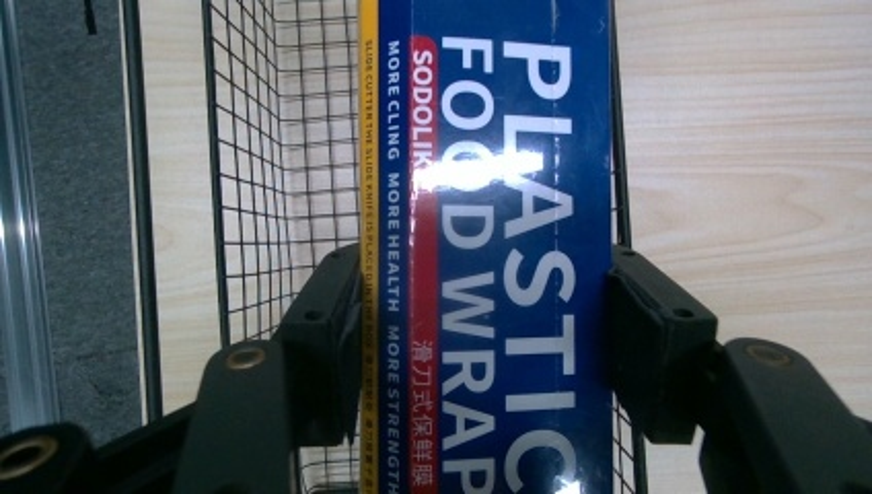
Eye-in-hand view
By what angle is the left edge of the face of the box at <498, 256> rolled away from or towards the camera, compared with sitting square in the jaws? 8 degrees towards the camera
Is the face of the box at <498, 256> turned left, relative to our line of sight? no
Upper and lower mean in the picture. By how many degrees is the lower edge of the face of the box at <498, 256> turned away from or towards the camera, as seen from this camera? 1 degree towards the camera
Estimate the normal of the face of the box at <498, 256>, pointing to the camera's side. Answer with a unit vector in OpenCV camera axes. [0.13, -0.03, -0.99]
